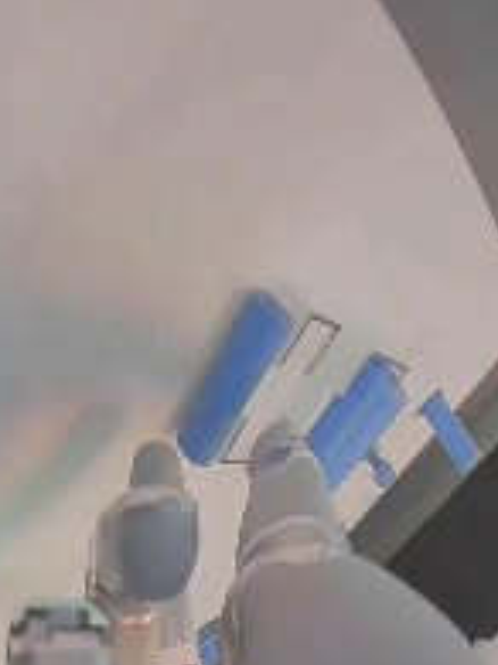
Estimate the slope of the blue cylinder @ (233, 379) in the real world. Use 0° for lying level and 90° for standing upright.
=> 2 degrees
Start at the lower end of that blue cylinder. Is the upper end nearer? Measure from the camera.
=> yep
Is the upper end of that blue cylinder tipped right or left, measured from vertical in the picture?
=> right
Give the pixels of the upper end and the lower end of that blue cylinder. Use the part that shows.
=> (277, 300) and (191, 458)
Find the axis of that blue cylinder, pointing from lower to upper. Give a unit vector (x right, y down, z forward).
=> x=0.54, y=-0.80, z=-0.26
